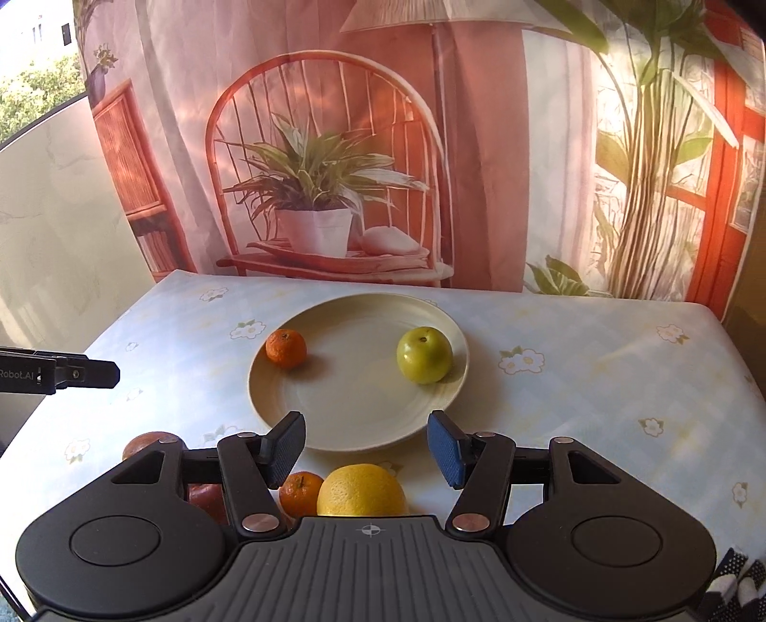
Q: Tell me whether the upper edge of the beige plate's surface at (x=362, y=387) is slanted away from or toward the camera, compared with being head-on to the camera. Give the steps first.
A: Normal (right, down, forward): (-0.14, -0.79, -0.59)
Result: away
